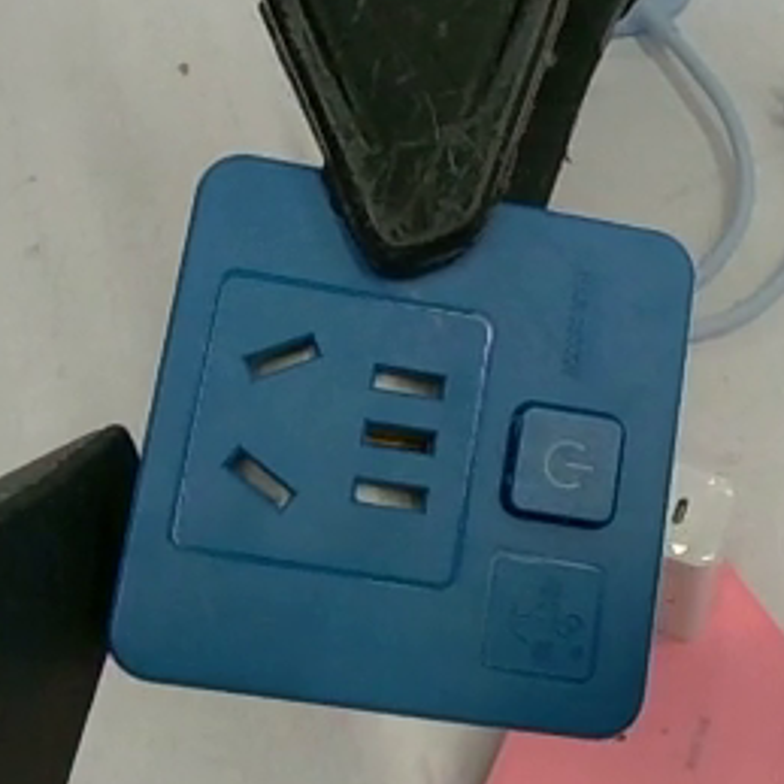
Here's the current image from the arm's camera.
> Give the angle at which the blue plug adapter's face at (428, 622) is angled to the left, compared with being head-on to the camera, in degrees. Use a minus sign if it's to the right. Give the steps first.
Normal (right, down, forward): [0.03, -0.15, -0.99]
Result: -3
